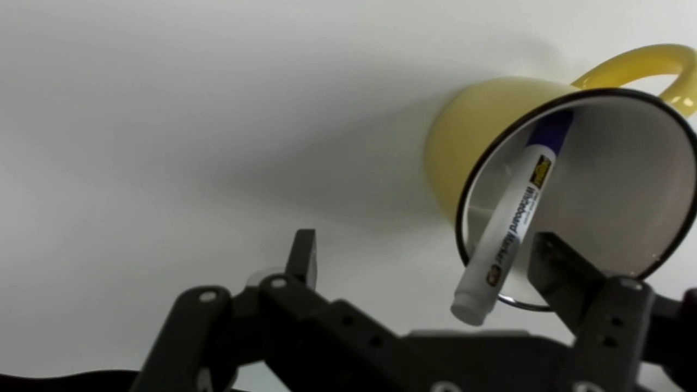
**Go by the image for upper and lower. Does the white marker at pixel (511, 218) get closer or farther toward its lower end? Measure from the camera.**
Closer.

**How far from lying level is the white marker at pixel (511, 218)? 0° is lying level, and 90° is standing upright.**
41°.

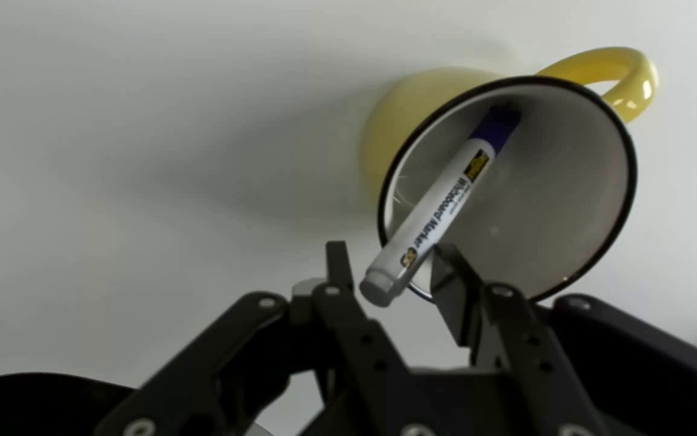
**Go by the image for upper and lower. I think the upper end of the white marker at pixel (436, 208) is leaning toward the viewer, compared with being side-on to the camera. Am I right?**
Nope.

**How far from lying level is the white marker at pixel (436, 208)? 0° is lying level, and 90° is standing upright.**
42°.

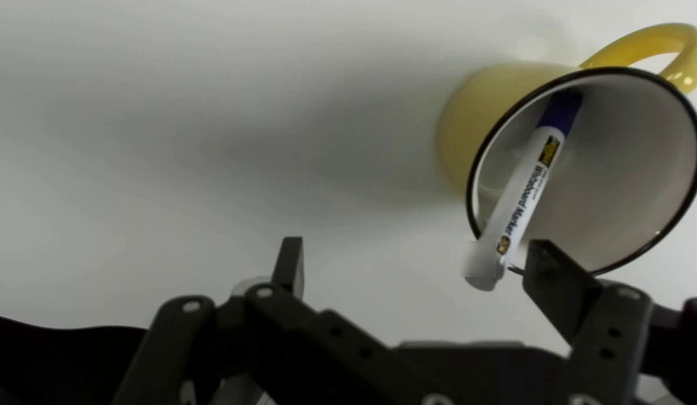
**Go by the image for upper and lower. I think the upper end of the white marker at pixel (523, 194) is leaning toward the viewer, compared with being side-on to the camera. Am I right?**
Nope.

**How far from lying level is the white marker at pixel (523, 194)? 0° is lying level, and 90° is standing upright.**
37°.

